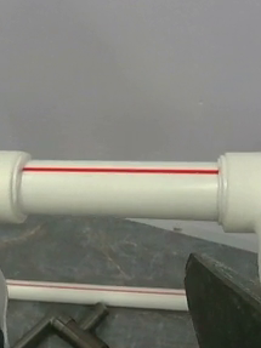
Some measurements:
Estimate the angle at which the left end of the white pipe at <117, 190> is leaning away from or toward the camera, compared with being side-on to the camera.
8 degrees away
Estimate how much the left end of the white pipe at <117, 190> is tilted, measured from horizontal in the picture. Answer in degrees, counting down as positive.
-2
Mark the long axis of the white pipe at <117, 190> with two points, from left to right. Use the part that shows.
<21, 187> and <218, 194>
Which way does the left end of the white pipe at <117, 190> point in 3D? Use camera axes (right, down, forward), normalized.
x=-0.99, y=-0.03, z=0.10
